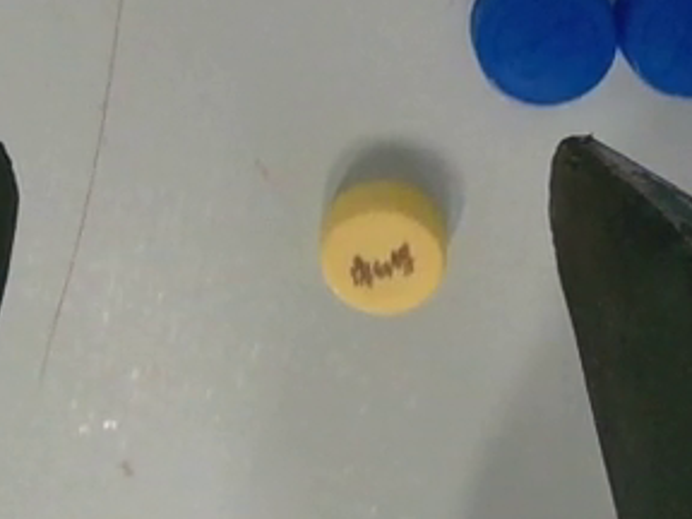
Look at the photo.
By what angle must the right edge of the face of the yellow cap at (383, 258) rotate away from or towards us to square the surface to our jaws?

turn it away from us by 7 degrees

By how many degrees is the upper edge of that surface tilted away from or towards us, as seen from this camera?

towards by 32 degrees

